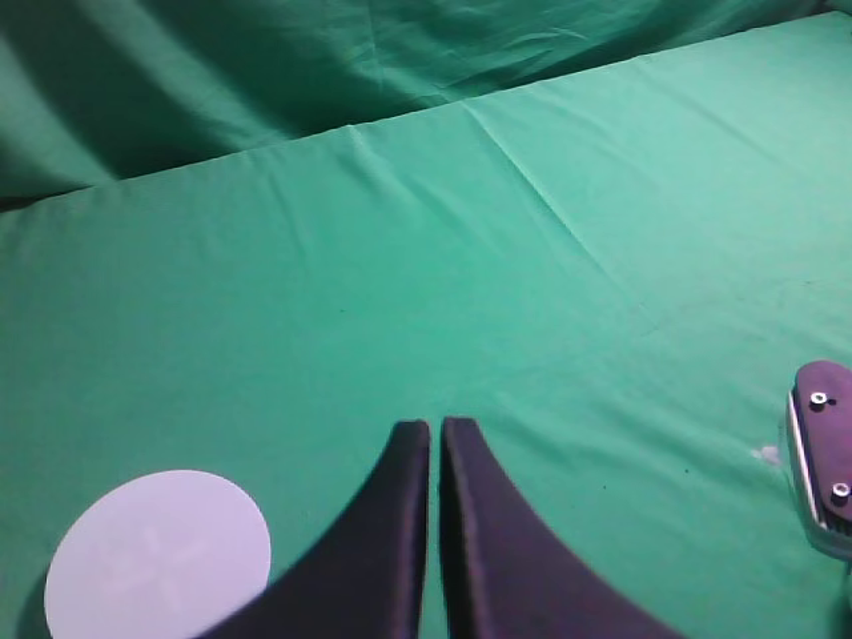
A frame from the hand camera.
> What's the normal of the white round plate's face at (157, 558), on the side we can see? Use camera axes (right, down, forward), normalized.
x=0.08, y=-0.66, z=-0.75
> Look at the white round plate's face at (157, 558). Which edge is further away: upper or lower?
The upper edge.
